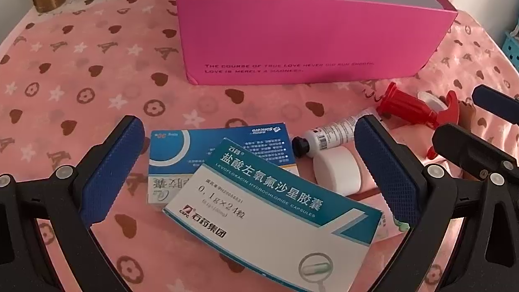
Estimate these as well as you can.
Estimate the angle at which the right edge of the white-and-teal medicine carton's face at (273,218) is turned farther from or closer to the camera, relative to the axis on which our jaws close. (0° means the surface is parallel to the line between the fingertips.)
0 degrees
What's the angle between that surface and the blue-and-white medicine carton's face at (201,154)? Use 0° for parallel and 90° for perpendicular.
4 degrees
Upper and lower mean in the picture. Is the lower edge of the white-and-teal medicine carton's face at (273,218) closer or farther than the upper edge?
closer
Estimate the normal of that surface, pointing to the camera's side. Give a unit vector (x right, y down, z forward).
x=0.04, y=-0.46, z=-0.89
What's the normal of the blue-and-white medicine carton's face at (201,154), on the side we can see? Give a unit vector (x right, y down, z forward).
x=0.11, y=-0.44, z=-0.89
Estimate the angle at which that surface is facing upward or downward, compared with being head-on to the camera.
24 degrees up
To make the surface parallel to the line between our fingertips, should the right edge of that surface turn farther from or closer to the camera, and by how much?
turn it 4 degrees closer to the camera
